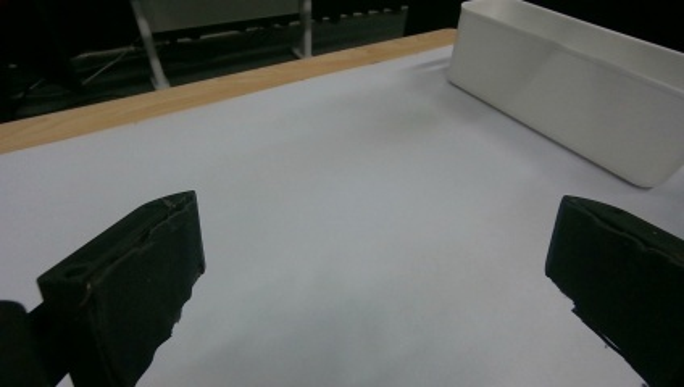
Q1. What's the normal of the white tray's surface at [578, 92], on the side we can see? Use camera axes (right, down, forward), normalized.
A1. [-0.81, 0.39, -0.43]

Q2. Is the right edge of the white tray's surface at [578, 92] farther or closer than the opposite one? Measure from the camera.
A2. closer

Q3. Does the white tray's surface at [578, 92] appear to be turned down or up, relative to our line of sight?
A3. down

